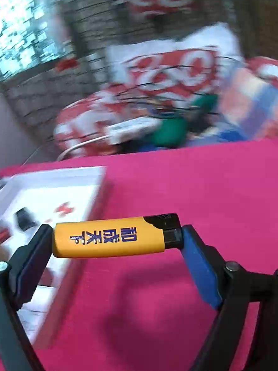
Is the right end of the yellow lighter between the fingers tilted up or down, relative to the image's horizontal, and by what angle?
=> up by 5 degrees
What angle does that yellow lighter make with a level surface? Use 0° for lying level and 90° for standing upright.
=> 16 degrees
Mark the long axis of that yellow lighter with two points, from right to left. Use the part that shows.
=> (182,230) and (51,241)
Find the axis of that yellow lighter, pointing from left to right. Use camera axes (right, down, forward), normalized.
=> (0.99, -0.08, 0.15)
